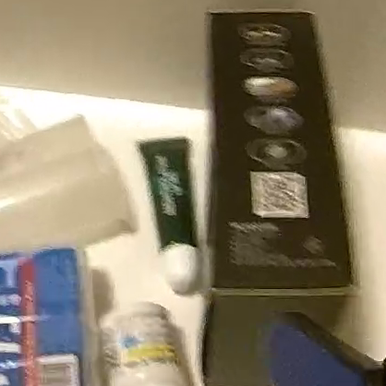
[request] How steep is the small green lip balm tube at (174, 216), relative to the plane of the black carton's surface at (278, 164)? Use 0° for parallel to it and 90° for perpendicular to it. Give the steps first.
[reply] Ends: upper (162, 139); lower (185, 294)
Axis, lower to upper (right, down, forward): [-0.14, -0.74, 0.66]
Other normal: [-0.01, -0.59, -0.81]
Result: 6°.
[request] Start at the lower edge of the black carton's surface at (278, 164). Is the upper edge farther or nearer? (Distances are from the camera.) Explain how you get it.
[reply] Normal (right, down, forward): [-0.01, -0.59, -0.81]
Result: Farther.
